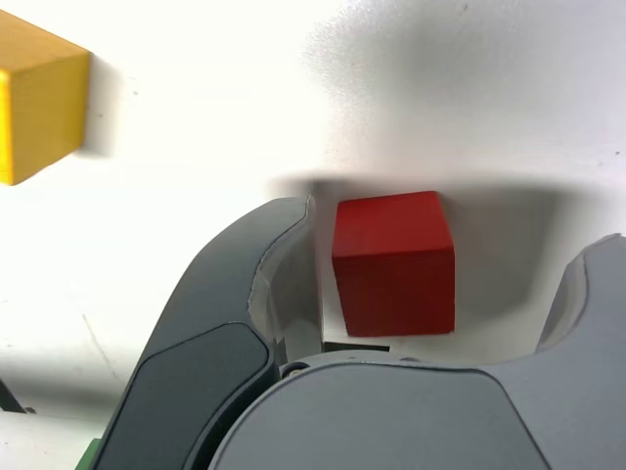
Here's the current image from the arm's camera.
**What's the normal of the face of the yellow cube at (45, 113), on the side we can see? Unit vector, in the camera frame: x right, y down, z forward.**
[0.92, 0.37, 0.12]

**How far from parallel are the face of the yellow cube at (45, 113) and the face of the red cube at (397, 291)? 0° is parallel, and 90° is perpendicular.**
89 deg

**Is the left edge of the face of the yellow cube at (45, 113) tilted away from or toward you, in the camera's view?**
toward me

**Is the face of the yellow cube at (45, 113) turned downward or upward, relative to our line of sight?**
downward

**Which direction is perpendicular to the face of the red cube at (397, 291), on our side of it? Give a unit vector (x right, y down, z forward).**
[-0.12, 0.50, -0.86]

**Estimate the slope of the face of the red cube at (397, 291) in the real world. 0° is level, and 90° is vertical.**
3 deg

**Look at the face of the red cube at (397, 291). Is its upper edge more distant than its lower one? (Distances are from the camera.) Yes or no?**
no

